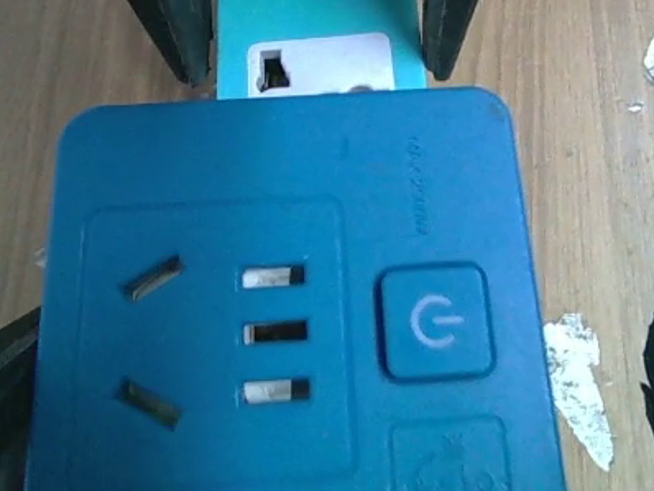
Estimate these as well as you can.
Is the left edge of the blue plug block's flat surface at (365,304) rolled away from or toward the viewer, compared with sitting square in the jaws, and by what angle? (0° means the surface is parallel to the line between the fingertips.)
Toward by 1 degree

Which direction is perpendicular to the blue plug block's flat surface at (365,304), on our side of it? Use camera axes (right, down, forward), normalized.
(-0.05, -0.14, -0.99)

